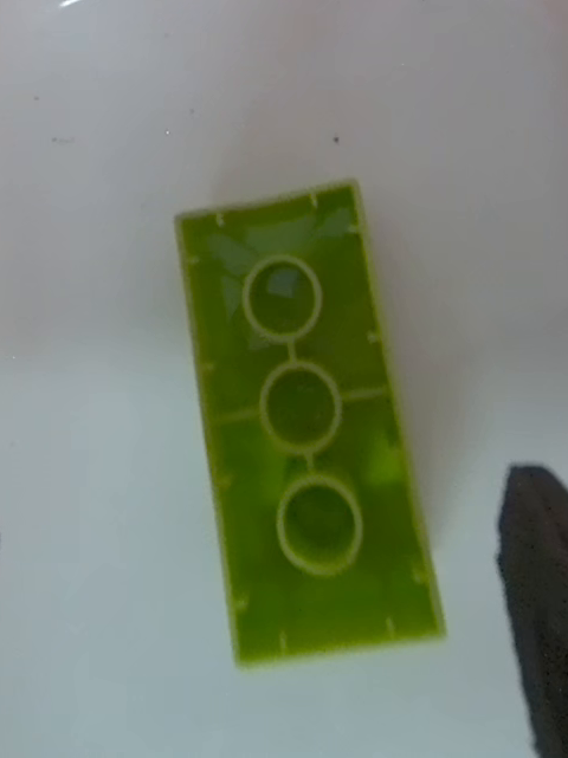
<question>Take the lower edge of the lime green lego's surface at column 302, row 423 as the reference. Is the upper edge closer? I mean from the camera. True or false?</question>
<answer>true</answer>
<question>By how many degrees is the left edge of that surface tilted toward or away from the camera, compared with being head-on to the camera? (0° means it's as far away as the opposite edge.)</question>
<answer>away from the camera by 3°</answer>
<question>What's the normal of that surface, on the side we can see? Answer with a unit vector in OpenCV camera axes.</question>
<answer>[-0.07, 0.12, -0.99]</answer>
